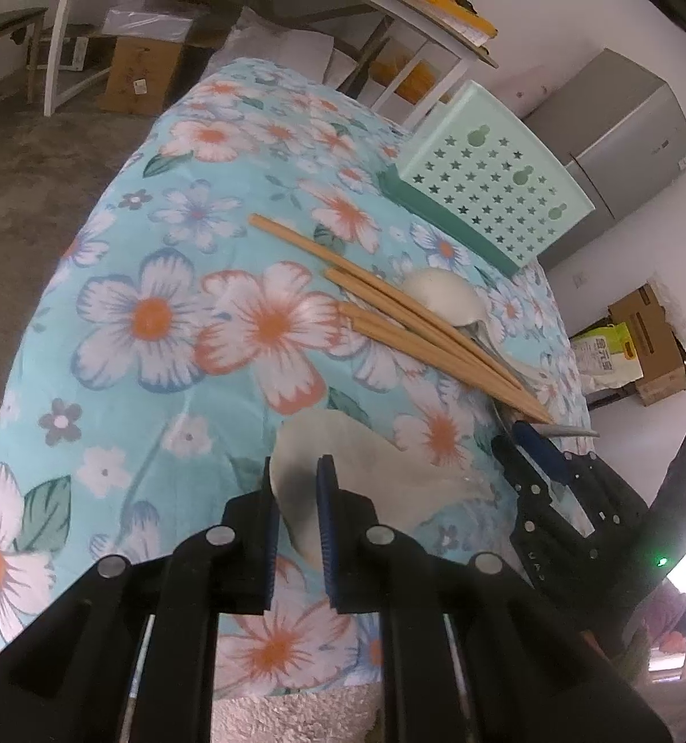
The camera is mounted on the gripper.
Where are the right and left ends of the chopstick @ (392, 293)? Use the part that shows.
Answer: (523, 387) and (249, 215)
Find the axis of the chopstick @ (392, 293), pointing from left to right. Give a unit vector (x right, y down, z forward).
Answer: [0.82, 0.40, 0.41]
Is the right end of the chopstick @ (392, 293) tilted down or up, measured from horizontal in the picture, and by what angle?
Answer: 32 deg down
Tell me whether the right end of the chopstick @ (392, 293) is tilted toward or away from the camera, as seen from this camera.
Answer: Away
